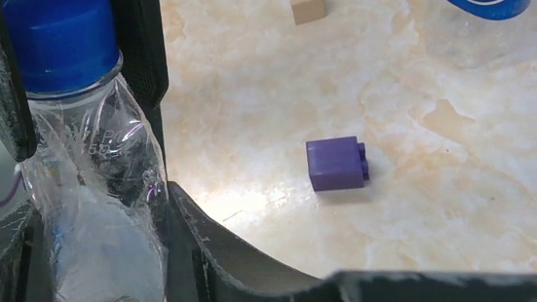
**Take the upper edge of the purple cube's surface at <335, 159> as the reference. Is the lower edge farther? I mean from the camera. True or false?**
False.

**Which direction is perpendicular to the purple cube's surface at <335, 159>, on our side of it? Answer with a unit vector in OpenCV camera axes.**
x=-0.15, y=-0.39, z=-0.91

